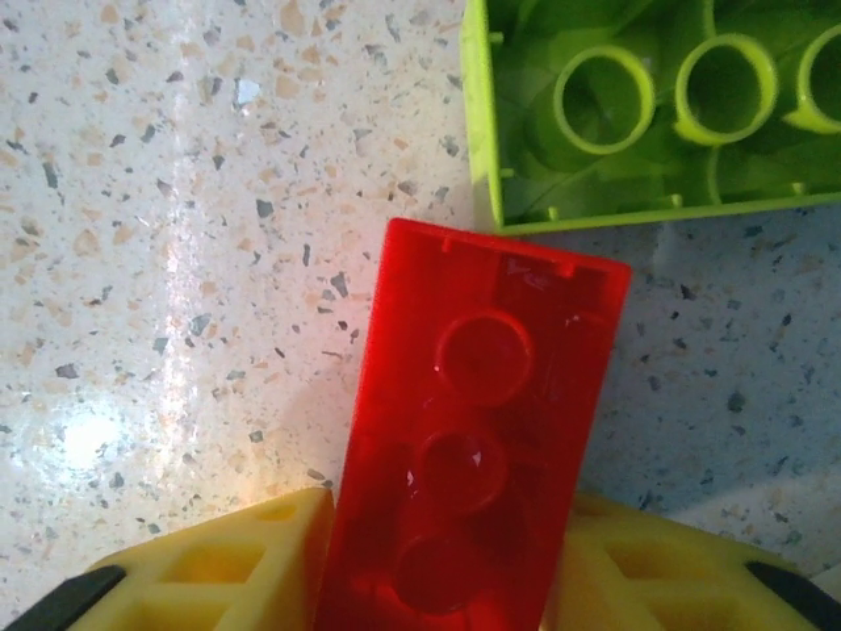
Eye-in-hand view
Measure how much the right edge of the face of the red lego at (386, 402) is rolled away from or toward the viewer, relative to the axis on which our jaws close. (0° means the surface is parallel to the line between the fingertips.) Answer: 3 deg toward.
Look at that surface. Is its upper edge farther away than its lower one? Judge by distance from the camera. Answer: No.
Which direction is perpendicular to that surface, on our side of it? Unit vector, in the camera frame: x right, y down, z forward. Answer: (-0.07, 0.11, -0.99)
